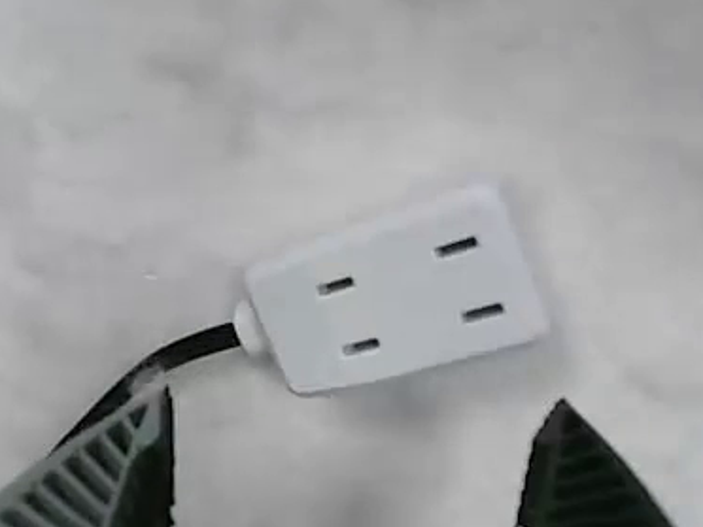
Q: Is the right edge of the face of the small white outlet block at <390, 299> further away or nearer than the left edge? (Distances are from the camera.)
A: Nearer.
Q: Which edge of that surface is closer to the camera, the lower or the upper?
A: Upper.
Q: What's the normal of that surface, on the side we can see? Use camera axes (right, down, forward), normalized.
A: [-0.25, 0.27, -0.93]
